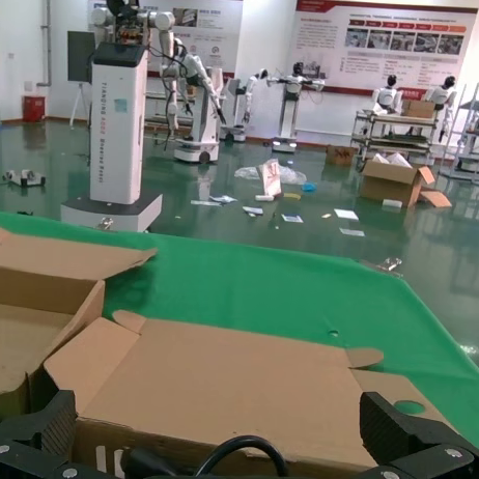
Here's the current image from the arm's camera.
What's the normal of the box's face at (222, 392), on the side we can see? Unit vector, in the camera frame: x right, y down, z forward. (0.14, -0.98, -0.12)
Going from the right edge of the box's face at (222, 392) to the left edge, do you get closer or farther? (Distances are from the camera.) closer
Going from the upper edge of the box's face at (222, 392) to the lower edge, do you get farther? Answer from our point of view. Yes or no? no
